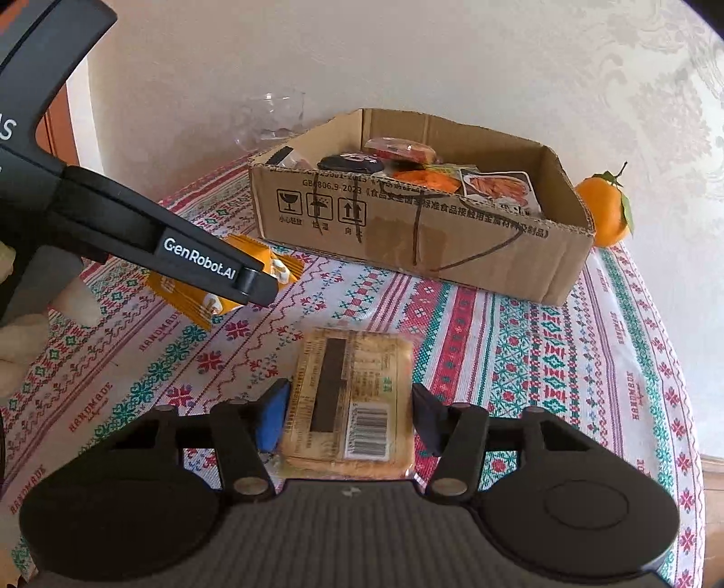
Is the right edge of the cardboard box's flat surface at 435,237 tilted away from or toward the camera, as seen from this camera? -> Toward.
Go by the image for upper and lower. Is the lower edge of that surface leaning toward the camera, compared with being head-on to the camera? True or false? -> False.
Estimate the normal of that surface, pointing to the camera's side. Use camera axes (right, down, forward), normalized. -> (-0.33, 0.63, -0.70)
